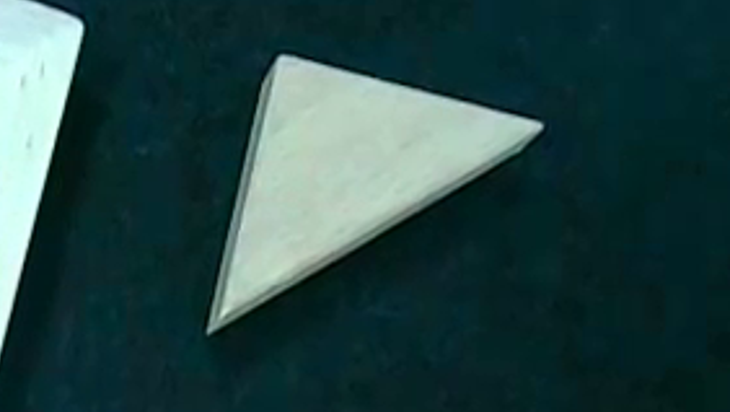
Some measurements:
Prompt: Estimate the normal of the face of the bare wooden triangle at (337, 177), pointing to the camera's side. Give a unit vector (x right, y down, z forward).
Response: [0.28, -0.30, -0.91]

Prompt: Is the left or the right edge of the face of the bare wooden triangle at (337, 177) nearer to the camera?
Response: Left.

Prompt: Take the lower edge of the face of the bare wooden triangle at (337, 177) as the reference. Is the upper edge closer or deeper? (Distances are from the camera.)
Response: Deeper.

